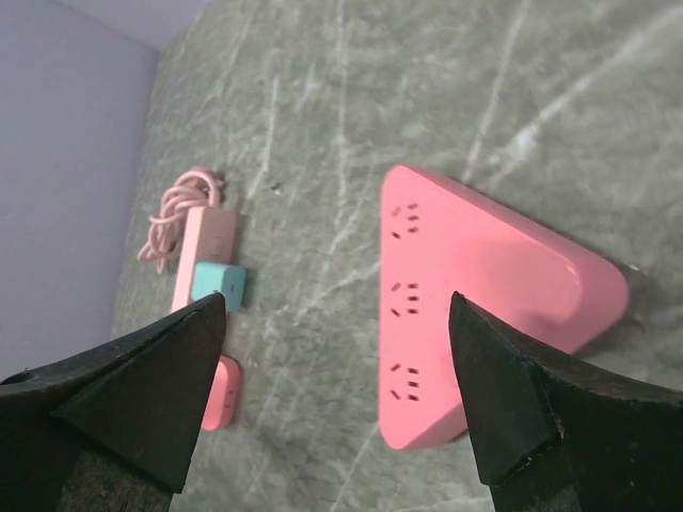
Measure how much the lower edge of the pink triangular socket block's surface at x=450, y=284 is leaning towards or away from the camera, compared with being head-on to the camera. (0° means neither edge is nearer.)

Towards by 6°.

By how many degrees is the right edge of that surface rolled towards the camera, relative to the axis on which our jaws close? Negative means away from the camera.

57

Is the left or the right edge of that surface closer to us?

Right.

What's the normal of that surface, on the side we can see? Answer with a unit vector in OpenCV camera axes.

(-0.86, -0.12, -0.50)

